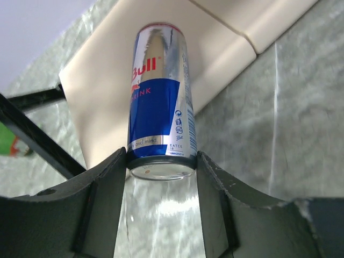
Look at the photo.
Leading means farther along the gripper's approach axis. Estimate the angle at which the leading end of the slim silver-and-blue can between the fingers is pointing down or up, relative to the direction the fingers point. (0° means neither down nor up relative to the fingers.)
13° up
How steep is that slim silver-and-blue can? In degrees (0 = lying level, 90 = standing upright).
6°
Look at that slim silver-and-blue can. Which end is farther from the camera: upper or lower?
upper
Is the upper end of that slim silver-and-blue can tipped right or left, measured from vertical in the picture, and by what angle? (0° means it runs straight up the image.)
1° right
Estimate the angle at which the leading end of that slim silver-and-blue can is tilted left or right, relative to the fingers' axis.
1° left
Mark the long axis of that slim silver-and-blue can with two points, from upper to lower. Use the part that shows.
(163,22) and (161,180)
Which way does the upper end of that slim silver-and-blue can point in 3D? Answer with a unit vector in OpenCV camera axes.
[-0.01, -0.90, 0.45]
